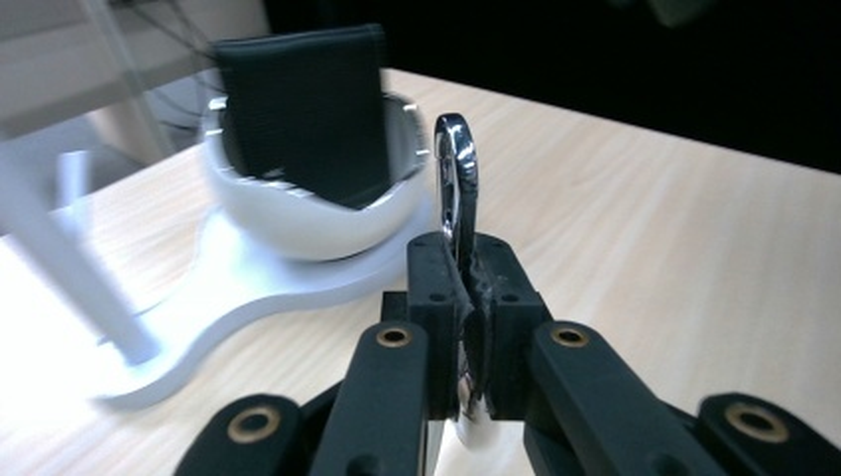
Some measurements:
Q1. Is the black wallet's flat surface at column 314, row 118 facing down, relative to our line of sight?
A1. yes

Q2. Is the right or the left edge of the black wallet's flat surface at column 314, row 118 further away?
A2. the right edge

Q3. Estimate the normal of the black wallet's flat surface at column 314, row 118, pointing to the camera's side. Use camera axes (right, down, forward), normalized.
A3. x=0.62, y=0.37, z=-0.69

